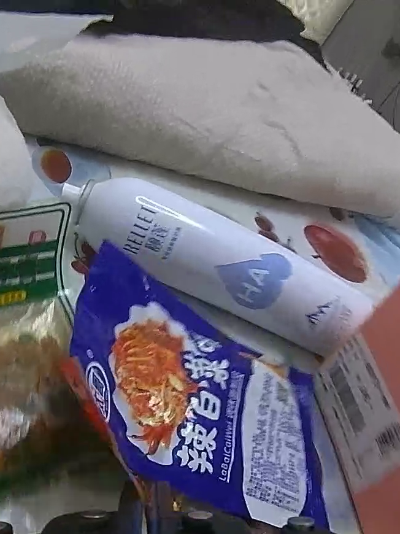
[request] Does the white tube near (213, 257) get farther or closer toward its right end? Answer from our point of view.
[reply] Farther.
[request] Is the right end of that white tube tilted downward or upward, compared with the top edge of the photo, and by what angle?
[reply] 27° down.
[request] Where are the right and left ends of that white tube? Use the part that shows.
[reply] (357, 337) and (63, 188)
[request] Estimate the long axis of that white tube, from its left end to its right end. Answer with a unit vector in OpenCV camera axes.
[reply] x=0.88, y=0.43, z=0.21
